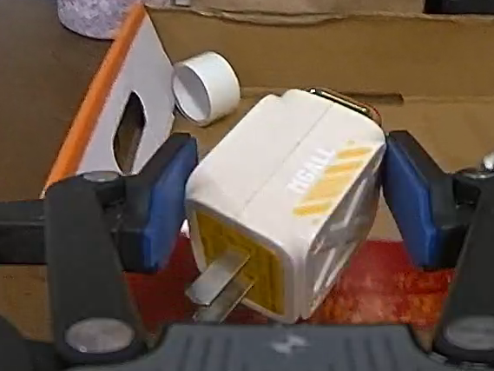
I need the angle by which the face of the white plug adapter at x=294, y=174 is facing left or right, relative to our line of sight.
2 deg left
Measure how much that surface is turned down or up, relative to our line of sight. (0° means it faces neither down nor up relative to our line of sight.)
38 deg up
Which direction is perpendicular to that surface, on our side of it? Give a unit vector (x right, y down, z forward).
[-0.08, -0.60, -0.79]
